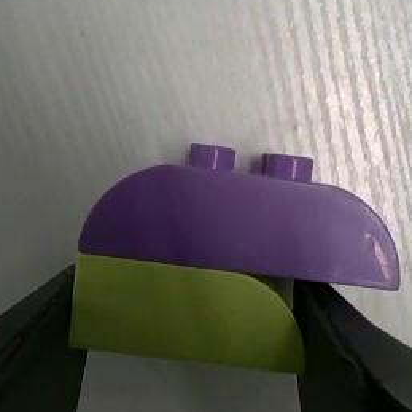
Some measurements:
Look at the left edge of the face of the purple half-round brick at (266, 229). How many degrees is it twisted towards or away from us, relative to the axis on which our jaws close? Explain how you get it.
Normal (right, down, forward): x=0.01, y=-0.02, z=-1.00
Line between the fingertips: x=1.00, y=0.01, z=-0.02
Result: Towards us by 2 deg.
